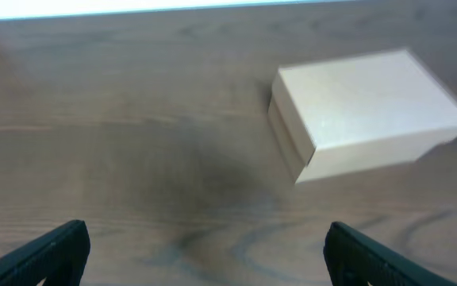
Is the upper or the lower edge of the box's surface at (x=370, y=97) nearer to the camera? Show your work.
Normal (right, down, forward): (0.04, -0.53, -0.84)
Result: the lower edge
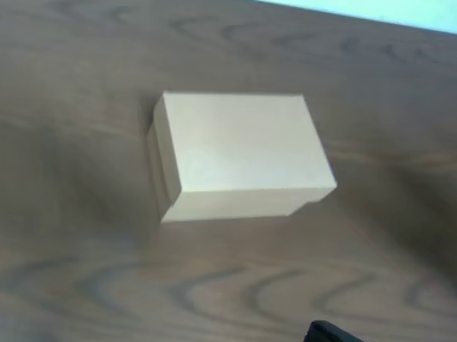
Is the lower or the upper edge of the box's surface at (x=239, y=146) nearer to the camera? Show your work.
Normal (right, down, forward): (0.38, -0.47, -0.79)
Result: the lower edge
